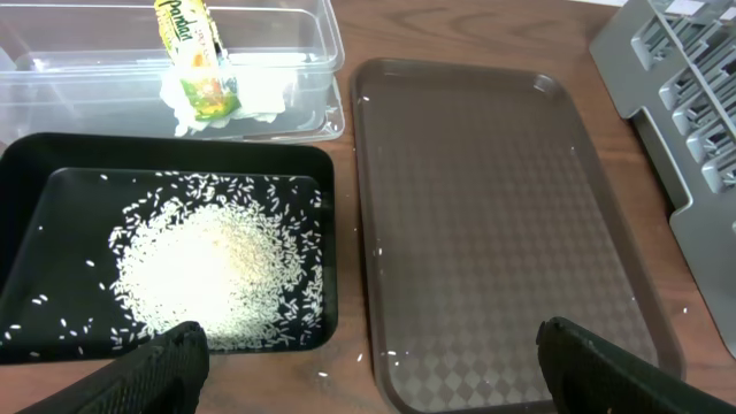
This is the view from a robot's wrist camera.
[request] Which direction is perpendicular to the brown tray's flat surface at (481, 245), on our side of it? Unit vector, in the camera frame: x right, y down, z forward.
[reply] [0.17, -0.46, -0.87]
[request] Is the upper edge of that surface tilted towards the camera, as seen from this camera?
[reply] Nope
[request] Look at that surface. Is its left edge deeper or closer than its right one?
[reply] Closer
